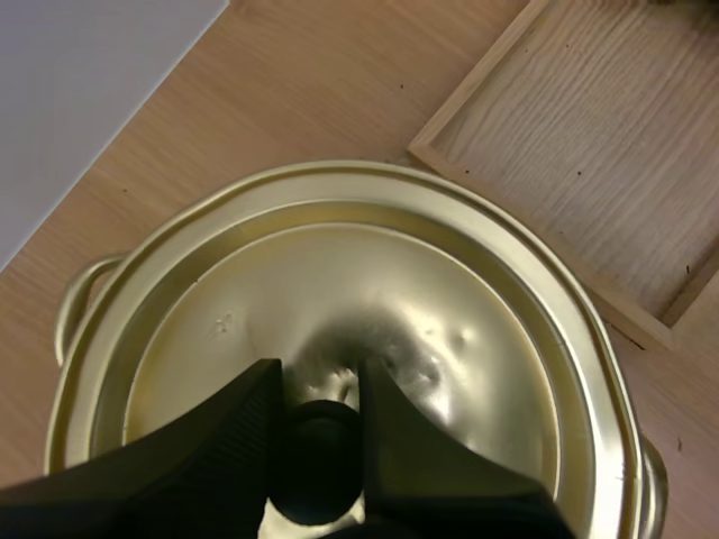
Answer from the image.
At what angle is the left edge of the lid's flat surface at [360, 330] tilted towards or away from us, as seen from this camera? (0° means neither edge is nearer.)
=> 4° away
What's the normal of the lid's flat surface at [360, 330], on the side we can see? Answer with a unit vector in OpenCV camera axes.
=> [-0.08, -0.06, -0.99]
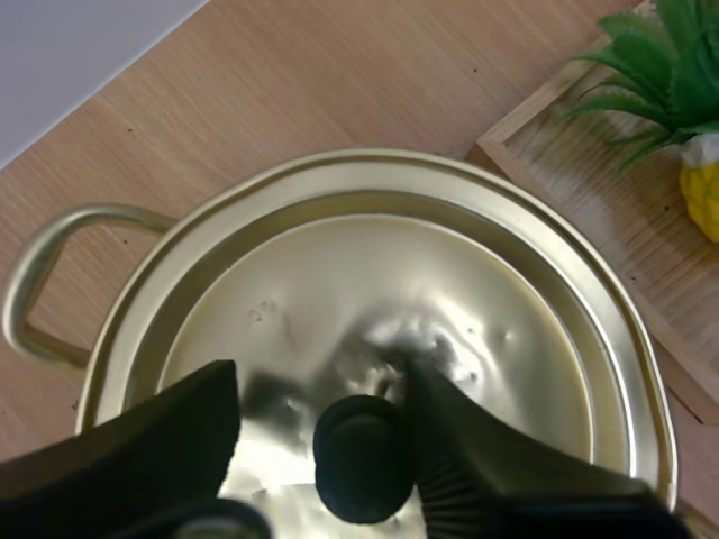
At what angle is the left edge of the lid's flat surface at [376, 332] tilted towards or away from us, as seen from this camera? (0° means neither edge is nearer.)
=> 1° away
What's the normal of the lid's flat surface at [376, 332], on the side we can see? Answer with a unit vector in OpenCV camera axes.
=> [-0.05, -0.19, -0.98]
